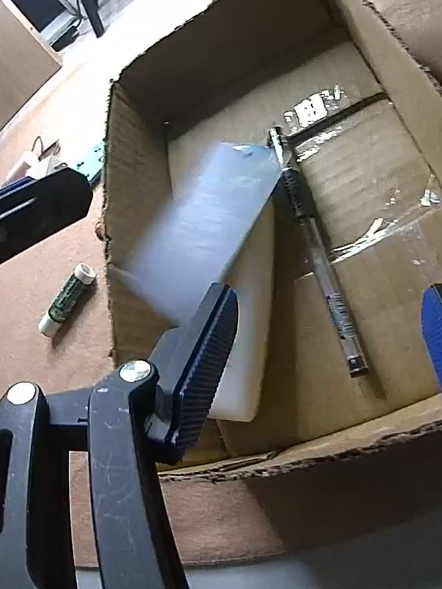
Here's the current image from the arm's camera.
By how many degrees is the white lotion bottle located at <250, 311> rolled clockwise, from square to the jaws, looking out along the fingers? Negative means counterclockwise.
4
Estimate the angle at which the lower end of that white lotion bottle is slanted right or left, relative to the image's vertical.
6° left
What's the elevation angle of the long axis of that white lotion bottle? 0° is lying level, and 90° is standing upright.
3°
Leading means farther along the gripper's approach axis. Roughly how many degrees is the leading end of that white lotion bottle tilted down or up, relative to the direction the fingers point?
46° up
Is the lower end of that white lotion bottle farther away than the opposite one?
no
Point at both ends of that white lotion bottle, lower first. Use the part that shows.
<239, 422> and <265, 199>
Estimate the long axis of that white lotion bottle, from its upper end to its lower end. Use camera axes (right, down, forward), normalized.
[-0.15, 0.97, -0.21]
